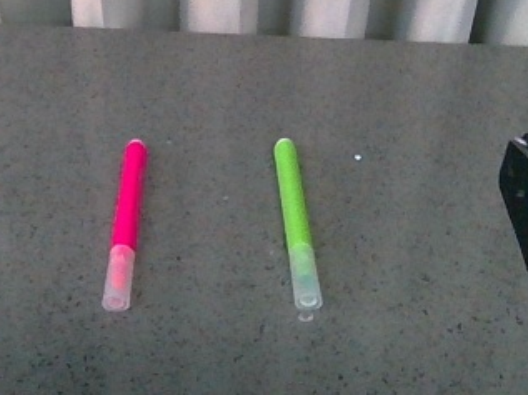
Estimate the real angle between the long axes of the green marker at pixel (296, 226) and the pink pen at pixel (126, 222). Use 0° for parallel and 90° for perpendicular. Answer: 0°
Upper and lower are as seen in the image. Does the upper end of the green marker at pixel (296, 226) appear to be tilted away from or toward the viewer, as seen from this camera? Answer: Away
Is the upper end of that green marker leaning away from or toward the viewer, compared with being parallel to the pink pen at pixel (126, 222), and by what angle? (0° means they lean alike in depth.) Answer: 0°
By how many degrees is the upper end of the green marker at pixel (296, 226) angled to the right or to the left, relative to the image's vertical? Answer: Left by 9°
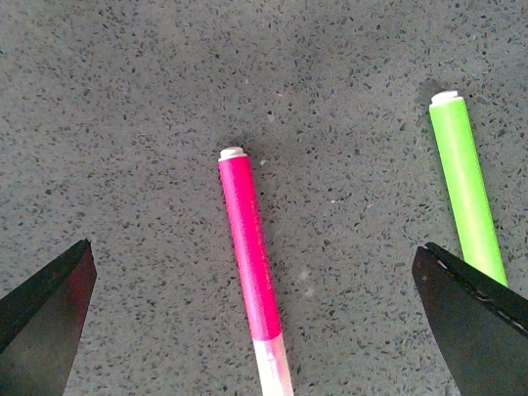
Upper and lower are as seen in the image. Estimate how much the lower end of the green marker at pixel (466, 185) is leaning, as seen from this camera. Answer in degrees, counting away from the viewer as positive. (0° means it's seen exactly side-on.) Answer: 7
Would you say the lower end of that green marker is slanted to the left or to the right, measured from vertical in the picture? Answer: Right
